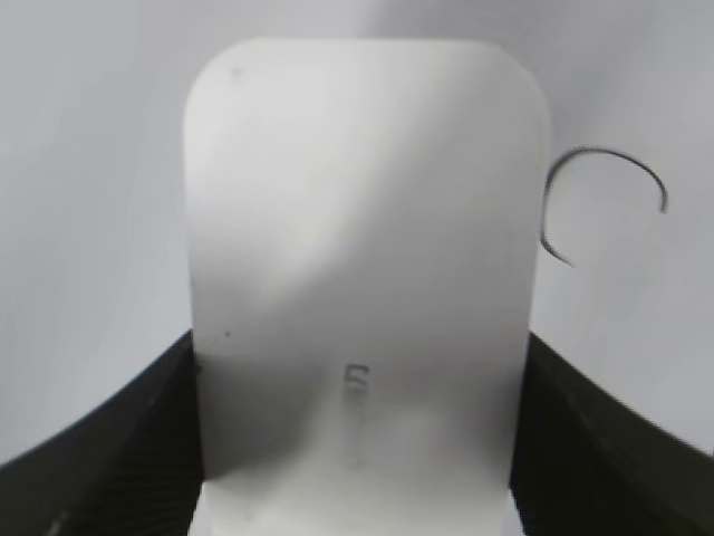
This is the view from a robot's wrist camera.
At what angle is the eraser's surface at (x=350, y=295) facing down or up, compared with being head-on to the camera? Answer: 19° down
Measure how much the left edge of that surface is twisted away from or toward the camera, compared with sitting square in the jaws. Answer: 4° away
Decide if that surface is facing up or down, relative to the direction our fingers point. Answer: Up
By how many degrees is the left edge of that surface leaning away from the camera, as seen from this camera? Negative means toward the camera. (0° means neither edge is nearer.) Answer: 4
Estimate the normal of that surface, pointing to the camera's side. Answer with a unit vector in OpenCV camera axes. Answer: [-0.05, 0.28, -0.96]
